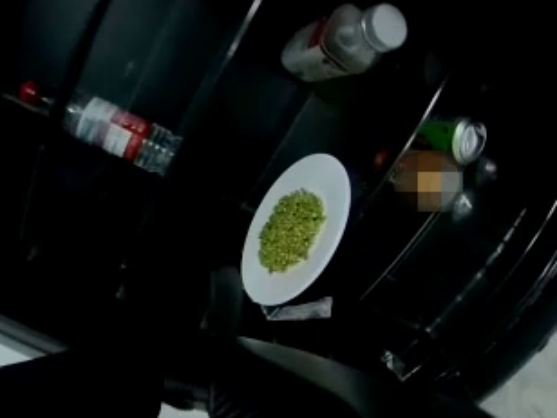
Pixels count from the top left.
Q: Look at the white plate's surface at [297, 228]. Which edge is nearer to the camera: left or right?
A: right
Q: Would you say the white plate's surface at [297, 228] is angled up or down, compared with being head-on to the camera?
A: up
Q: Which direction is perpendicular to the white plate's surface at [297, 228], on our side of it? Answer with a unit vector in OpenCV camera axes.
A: (-0.77, -0.41, -0.49)
